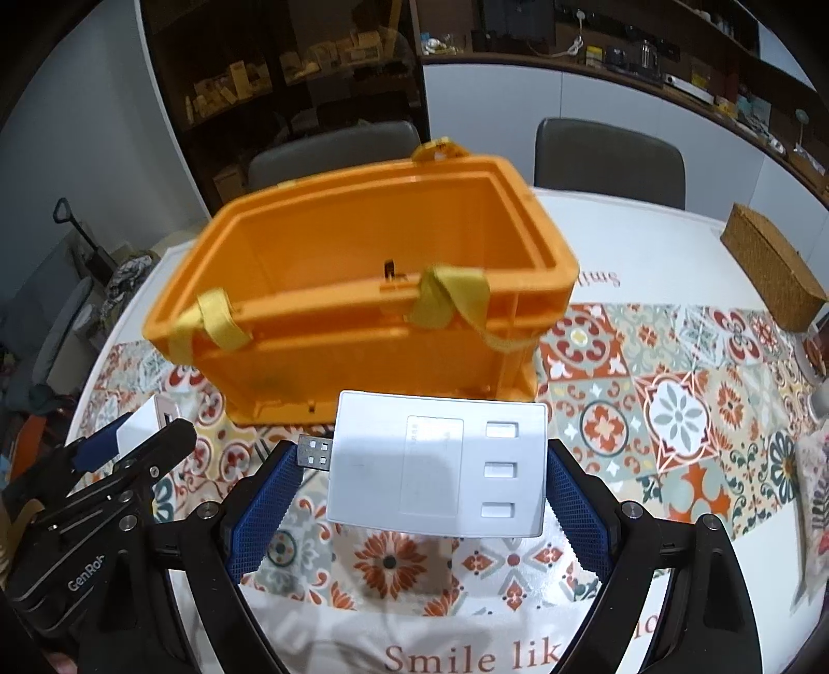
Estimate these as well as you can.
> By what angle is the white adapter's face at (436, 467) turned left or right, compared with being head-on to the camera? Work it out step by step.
Normal (right, down, forward): x=-0.06, y=-0.39, z=-0.92
Result: 0°
